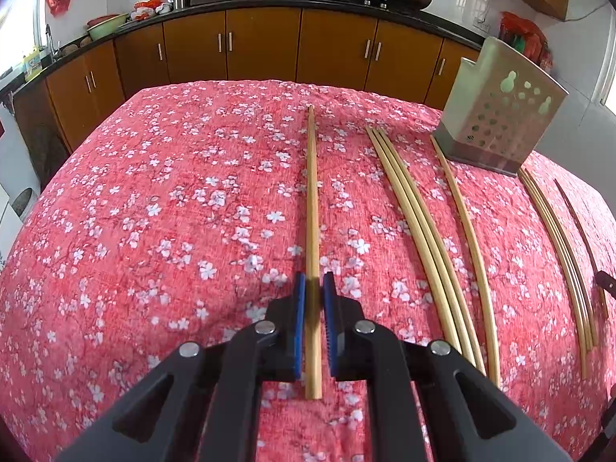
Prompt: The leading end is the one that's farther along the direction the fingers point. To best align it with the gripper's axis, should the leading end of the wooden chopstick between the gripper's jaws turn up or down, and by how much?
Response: turn it 36 deg down

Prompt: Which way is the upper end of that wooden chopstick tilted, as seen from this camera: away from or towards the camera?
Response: away

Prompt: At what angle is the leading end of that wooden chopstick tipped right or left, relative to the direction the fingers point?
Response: 0 deg

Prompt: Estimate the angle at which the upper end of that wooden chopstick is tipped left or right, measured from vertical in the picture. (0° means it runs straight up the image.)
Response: 0 deg

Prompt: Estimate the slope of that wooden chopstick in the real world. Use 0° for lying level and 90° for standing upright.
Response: 0 deg

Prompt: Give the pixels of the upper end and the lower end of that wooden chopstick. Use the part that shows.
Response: (x=311, y=105) and (x=313, y=399)

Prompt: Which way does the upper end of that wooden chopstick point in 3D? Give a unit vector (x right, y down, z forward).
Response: (0.00, -0.81, 0.59)

